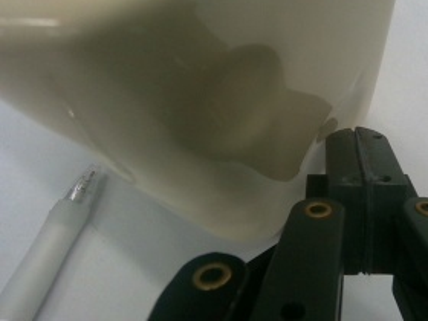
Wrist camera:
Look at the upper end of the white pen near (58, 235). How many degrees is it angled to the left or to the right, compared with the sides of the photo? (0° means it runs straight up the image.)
Right by 29 degrees.
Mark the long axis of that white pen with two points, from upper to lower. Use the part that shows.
(95, 166) and (10, 320)
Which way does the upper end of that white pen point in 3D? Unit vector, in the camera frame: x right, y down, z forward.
[0.32, -0.91, 0.27]
